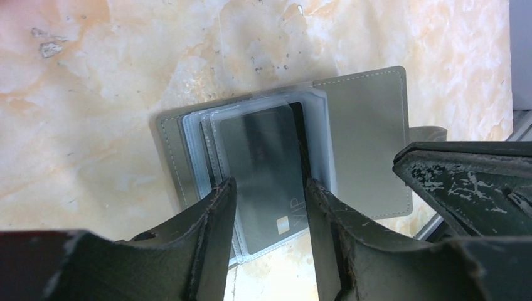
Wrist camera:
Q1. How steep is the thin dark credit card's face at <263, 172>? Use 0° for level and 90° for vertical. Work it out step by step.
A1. Normal (right, down, forward): (0.23, 0.20, -0.95)
Up: (0.50, 0.13, -0.86)
Result: 17 degrees

